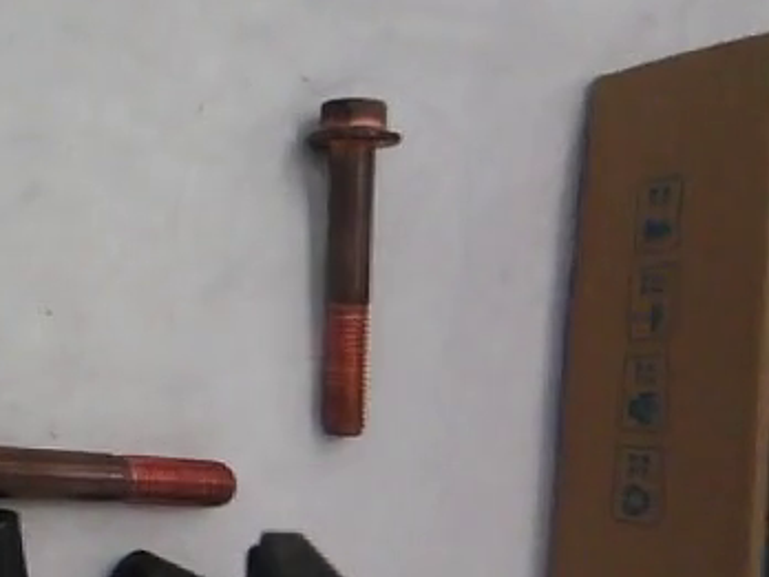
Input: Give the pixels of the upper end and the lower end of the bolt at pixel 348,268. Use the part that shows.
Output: 354,98 and 342,435
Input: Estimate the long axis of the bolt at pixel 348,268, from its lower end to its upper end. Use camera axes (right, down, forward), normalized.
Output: x=0.03, y=-1.00, z=0.03
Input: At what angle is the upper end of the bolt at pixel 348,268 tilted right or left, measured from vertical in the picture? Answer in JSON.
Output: {"direction": "right", "degrees": 2}
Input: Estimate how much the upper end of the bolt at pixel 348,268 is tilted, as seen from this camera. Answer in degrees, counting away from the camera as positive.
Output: 3
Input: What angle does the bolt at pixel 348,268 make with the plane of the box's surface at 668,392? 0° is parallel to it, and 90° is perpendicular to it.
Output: 8 degrees
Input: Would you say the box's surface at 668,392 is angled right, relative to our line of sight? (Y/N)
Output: N
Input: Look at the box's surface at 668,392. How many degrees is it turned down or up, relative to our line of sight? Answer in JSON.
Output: {"direction": "up", "degrees": 9}
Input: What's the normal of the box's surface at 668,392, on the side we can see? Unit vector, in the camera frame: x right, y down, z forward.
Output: x=-0.70, y=-0.19, z=-0.69
